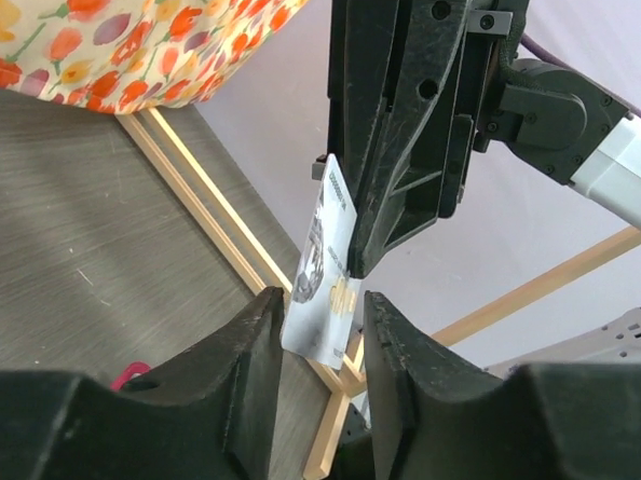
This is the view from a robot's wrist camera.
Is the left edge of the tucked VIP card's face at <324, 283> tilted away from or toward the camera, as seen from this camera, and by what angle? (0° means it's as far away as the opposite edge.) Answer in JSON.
{"direction": "toward", "degrees": 73}
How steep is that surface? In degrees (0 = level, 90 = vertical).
40 deg.
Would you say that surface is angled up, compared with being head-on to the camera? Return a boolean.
False
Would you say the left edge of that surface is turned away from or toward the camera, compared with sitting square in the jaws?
Toward.
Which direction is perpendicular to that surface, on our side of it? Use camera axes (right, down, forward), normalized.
(0.94, 0.13, -0.31)
